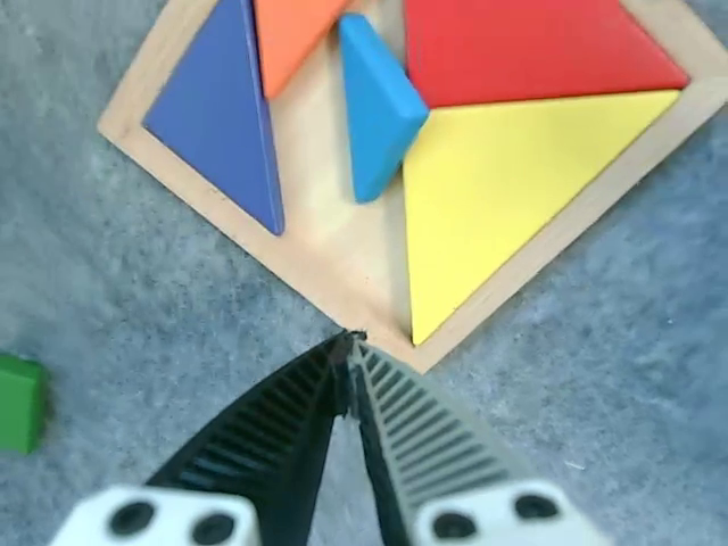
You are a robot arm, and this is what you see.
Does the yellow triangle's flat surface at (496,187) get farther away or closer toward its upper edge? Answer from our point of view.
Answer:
Closer
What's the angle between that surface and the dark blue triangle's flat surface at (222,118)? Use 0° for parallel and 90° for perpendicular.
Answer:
2 degrees
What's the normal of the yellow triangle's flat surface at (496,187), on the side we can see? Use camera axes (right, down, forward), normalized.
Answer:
x=-0.10, y=0.38, z=-0.92
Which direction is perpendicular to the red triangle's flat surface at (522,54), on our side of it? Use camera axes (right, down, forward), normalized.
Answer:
x=-0.09, y=0.37, z=-0.93
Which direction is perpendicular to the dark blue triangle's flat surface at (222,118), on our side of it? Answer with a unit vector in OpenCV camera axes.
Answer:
x=-0.13, y=0.37, z=-0.92
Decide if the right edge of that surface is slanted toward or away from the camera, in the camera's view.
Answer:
Toward
